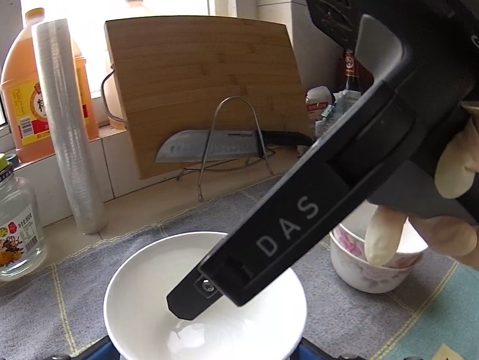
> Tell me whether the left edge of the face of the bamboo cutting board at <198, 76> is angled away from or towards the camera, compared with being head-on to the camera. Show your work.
Normal (right, down, forward): [0.58, -0.01, -0.81]
Result: Towards
